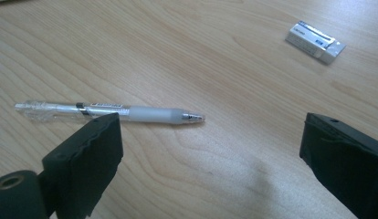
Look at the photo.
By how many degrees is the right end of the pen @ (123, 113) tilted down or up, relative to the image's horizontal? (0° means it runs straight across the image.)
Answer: Down by 3 degrees
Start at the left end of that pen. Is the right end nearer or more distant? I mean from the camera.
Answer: Nearer
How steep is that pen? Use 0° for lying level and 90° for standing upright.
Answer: 1 degree
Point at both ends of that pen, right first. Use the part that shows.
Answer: (205, 117) and (14, 108)
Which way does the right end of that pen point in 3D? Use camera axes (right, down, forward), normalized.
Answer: (0.99, 0.04, -0.12)
